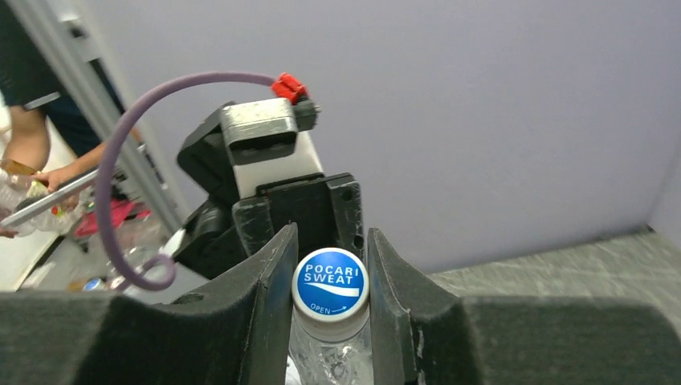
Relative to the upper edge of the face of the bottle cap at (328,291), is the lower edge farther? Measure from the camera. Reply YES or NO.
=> NO
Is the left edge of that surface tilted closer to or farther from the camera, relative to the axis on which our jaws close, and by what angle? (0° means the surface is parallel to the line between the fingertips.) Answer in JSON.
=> {"direction": "farther", "degrees": 2}
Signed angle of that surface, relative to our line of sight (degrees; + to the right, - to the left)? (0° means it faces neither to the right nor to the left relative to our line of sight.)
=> -5
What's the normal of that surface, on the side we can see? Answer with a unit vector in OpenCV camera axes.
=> (-0.05, -0.53, -0.84)
